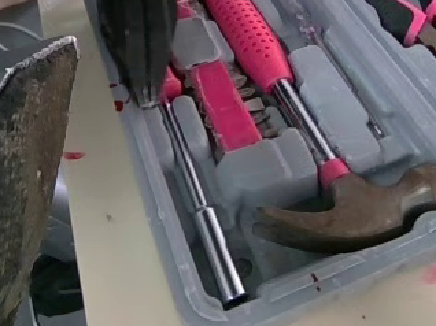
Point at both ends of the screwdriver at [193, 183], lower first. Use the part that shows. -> [235, 304] and [155, 72]
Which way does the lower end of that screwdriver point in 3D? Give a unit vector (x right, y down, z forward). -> (0.32, 0.80, -0.51)
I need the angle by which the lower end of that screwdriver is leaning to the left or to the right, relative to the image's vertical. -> 19 degrees right.
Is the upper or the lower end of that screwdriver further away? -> Upper.
